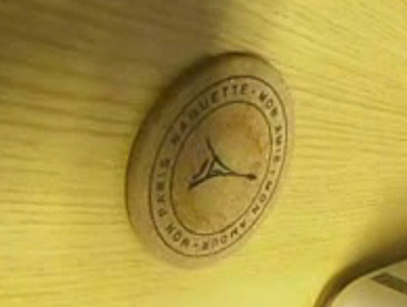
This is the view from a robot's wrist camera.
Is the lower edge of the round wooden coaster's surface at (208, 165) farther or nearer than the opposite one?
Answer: farther
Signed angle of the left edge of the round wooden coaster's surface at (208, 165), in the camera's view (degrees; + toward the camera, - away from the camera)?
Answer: 48
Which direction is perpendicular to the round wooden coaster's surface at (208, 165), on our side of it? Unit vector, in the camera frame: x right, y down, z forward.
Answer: x=0.71, y=0.29, z=-0.64
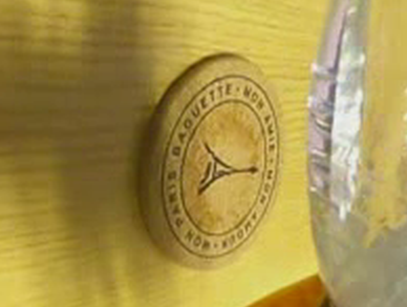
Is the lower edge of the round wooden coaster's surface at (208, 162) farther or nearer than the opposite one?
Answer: farther
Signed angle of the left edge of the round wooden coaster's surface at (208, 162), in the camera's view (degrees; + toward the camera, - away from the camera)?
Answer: 53
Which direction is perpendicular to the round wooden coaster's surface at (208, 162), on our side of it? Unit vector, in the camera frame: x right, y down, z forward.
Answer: x=0.79, y=0.14, z=-0.60
